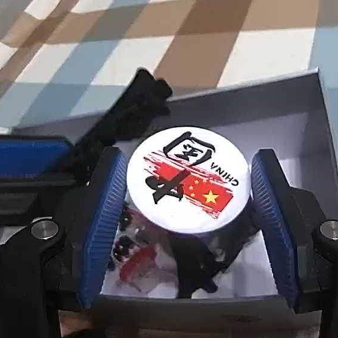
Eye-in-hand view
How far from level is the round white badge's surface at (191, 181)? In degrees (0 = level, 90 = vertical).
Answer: 24°
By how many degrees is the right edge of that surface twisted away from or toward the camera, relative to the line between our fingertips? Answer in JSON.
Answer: {"direction": "away", "degrees": 2}
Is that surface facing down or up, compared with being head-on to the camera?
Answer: up
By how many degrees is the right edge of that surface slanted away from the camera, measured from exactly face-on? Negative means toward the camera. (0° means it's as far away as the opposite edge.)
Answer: 3
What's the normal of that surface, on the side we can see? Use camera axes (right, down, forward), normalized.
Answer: (0.00, -0.47, -0.88)
